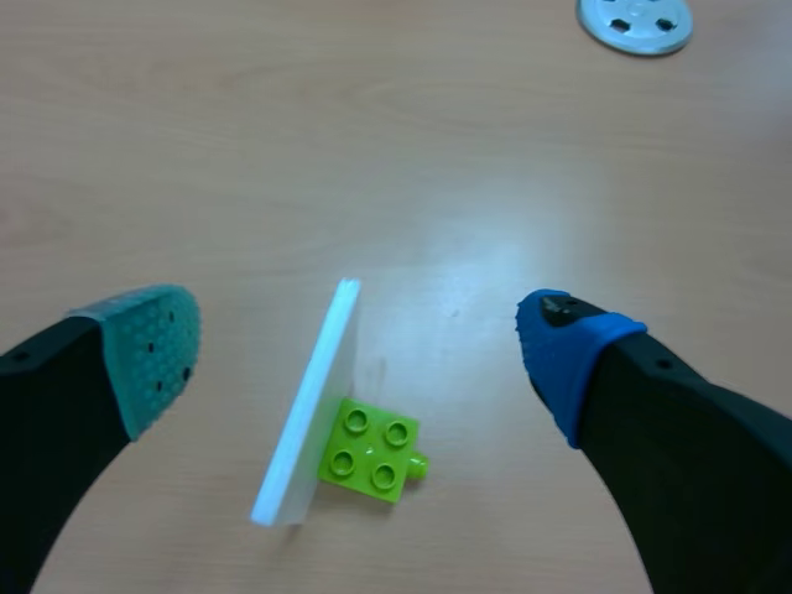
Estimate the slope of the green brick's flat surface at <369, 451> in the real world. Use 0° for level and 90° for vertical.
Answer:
6°
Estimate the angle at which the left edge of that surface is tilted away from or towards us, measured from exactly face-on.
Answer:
towards us by 3°
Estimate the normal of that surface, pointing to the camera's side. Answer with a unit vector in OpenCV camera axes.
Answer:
[0.11, -0.30, -0.95]
